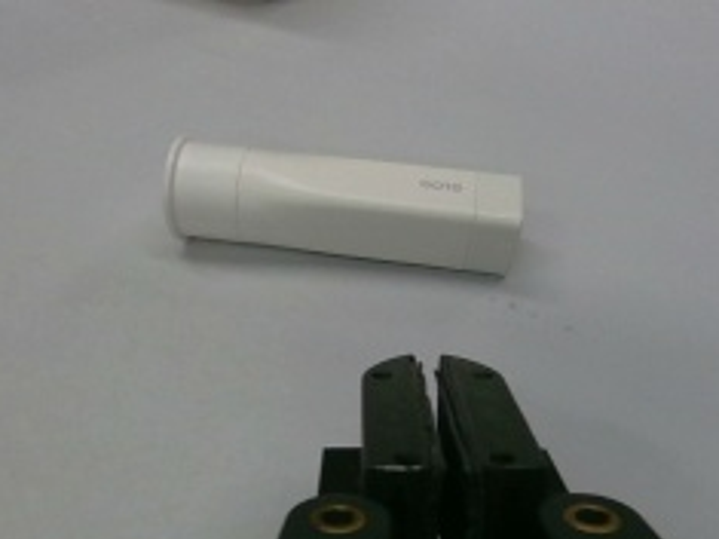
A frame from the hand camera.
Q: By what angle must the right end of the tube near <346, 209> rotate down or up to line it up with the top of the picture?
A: Turn it 7° up.
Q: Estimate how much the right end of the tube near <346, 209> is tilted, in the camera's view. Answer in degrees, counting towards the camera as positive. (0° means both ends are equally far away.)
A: 7
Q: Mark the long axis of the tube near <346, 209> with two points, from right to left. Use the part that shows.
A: <521, 230> and <165, 188>
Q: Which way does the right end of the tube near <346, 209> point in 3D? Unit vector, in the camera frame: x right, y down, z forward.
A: (0.99, 0.12, -0.08)
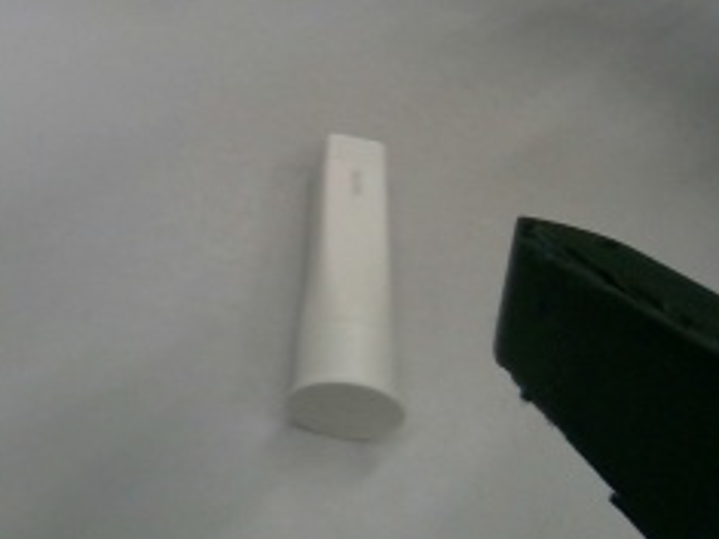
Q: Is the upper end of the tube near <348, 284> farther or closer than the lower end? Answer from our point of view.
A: Farther.
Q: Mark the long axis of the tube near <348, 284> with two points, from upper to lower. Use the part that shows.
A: <352, 136> and <342, 439>
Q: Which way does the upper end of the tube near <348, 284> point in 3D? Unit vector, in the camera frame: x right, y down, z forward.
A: (0.02, -0.79, 0.62)
